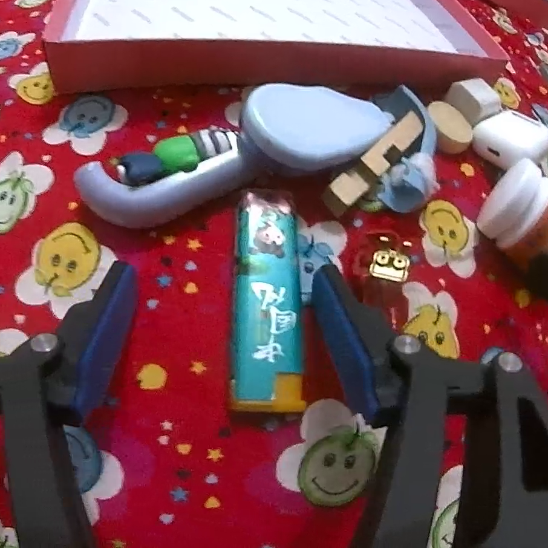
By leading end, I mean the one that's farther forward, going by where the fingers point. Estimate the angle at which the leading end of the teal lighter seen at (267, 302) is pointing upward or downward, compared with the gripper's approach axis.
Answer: 38° up
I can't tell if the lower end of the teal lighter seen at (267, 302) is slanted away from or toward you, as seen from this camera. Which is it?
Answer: Toward
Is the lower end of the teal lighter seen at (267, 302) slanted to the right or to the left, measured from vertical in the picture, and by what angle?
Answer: 1° right
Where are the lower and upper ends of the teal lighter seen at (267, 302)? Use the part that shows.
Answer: (268, 413) and (263, 190)
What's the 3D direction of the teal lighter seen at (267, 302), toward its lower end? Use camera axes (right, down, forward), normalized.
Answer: [0.04, 0.93, -0.36]
